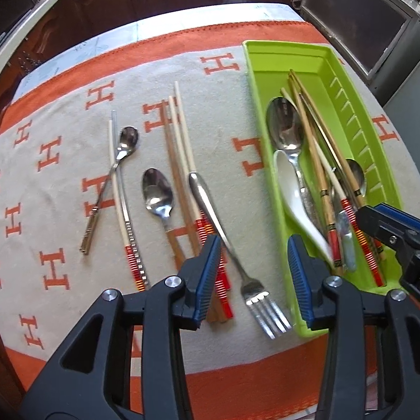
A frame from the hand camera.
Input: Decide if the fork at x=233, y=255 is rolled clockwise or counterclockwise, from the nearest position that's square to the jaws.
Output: Counterclockwise
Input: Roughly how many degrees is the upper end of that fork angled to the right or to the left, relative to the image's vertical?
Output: To the left by 29 deg
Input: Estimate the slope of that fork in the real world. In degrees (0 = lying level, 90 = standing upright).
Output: 3 deg
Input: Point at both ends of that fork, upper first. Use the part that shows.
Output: x=191, y=171 and x=280, y=335
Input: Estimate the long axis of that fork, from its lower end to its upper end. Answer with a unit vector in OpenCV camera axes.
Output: (-0.43, -0.88, 0.22)
